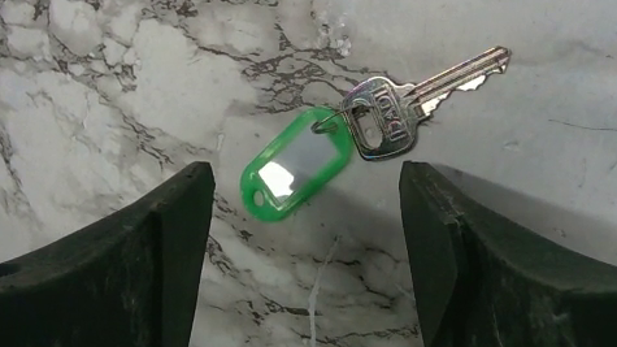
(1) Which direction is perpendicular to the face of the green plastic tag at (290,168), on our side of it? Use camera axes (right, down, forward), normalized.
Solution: (-0.48, 0.11, -0.87)
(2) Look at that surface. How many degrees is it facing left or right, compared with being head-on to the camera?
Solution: left by 31 deg
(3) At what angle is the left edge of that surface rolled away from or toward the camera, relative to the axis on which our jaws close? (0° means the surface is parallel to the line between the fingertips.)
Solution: away from the camera by 27 deg
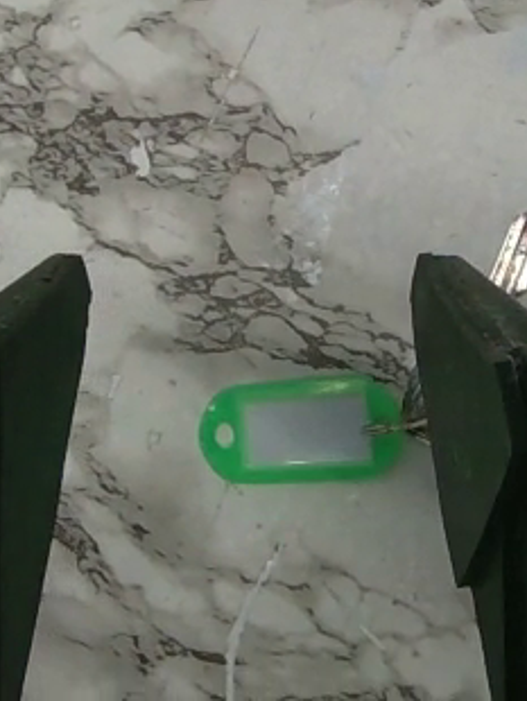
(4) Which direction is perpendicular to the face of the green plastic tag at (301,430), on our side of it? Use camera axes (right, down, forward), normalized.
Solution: (-0.41, 0.02, -0.91)
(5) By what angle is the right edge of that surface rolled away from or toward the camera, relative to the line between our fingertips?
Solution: toward the camera by 23 deg
